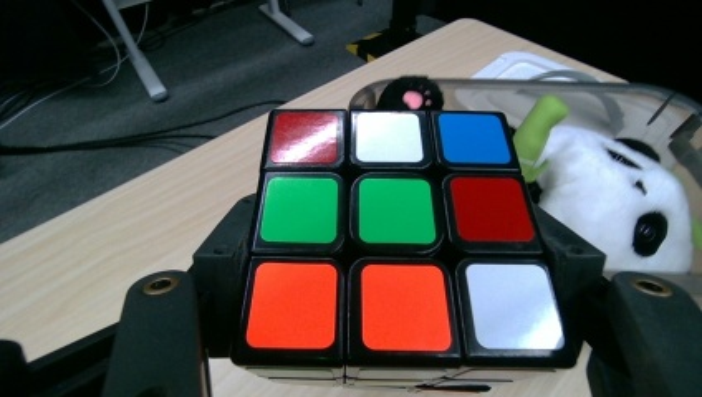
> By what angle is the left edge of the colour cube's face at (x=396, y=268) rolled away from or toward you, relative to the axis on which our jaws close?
0°.
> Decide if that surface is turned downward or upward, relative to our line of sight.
Up.
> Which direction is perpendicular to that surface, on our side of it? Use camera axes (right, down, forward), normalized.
x=-0.01, y=-0.53, z=-0.85
